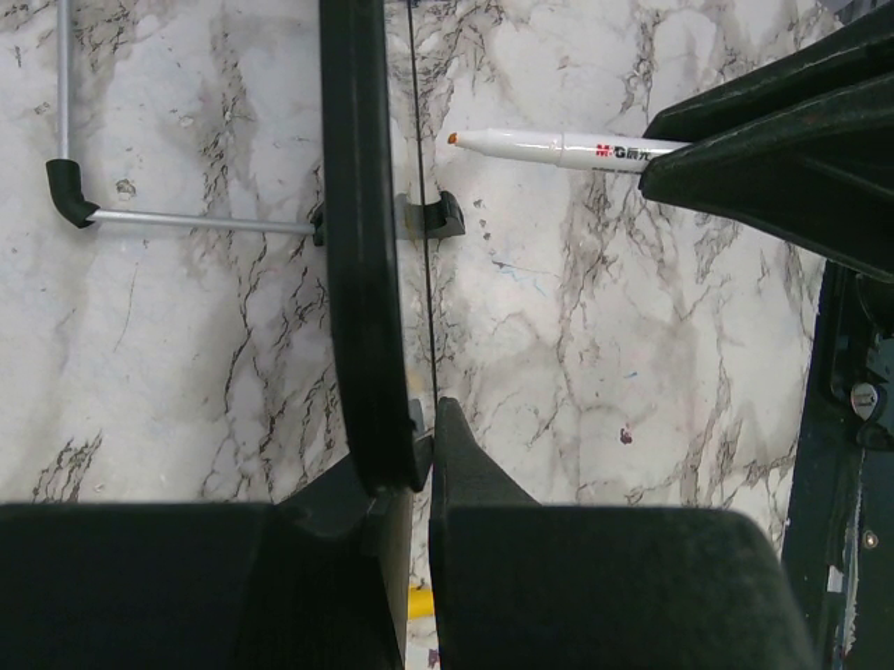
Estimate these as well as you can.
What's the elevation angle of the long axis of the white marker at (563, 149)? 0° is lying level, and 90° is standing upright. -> 24 deg.
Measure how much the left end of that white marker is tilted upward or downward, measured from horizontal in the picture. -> Up by 5 deg.
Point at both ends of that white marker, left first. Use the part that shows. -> (449, 140) and (683, 160)
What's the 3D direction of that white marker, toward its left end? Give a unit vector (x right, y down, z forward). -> [-1.00, -0.09, 0.04]
